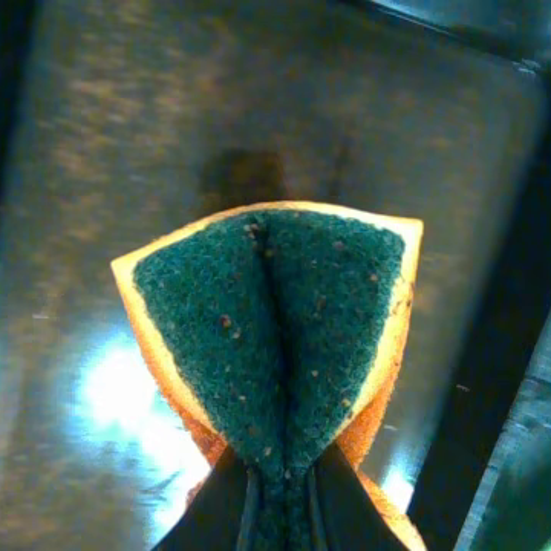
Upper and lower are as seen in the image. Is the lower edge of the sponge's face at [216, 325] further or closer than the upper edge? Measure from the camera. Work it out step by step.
Normal (right, down, forward): (-0.05, -0.44, -0.90)
Result: Closer.
